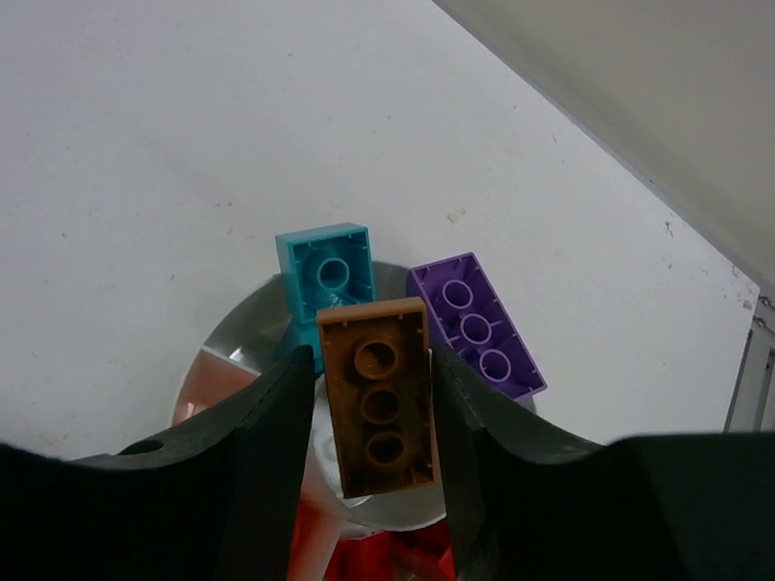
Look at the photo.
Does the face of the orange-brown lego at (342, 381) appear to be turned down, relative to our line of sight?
yes
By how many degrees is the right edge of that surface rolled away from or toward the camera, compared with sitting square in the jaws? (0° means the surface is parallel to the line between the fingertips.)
7 deg away
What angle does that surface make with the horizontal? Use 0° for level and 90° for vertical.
34 deg
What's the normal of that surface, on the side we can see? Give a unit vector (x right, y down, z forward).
x=0.11, y=0.18, z=-0.98
